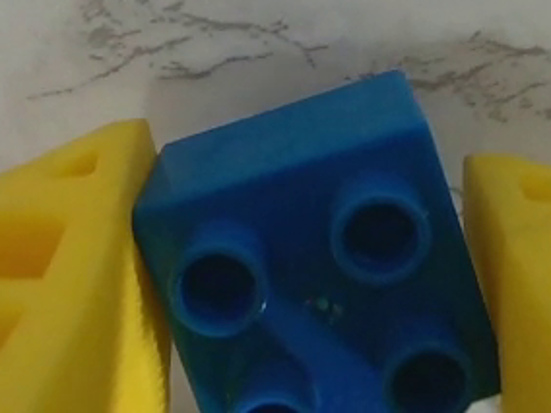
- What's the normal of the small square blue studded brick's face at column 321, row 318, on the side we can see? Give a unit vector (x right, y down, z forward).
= (-0.03, 0.33, -0.94)
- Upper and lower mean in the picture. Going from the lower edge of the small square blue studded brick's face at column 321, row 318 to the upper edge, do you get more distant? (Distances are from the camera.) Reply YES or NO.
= NO
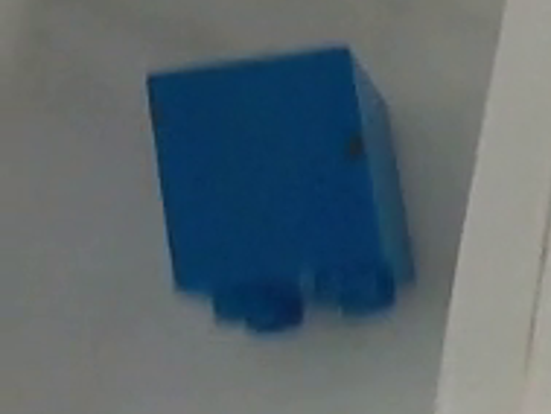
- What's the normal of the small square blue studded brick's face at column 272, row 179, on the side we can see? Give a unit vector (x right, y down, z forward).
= (-0.25, -0.22, -0.94)
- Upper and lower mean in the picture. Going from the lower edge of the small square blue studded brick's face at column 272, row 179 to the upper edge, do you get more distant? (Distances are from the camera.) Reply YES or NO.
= YES
